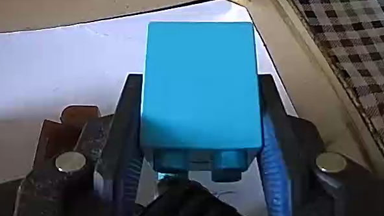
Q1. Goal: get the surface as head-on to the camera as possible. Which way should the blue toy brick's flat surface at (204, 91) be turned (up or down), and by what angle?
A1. turn it 24° down

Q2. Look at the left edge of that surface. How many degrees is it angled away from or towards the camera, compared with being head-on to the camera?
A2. 1° away

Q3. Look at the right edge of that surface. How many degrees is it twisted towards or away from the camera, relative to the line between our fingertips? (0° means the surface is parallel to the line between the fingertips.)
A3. 2° towards

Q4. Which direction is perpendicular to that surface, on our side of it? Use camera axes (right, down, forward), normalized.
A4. (-0.04, -0.37, -0.93)

